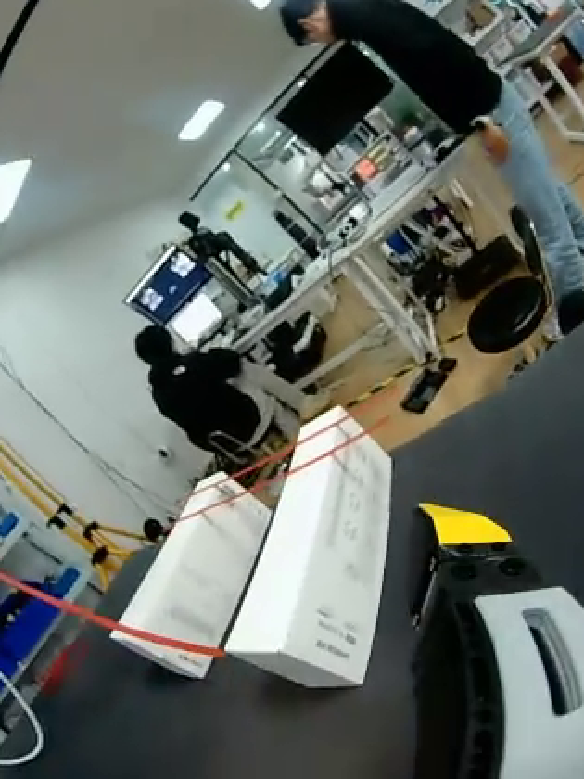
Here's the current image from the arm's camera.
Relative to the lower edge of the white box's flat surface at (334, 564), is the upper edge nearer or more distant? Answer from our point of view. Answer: more distant
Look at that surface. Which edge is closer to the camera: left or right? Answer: the left edge
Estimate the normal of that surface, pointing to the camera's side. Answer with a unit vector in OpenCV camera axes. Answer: (0.70, -0.49, -0.52)
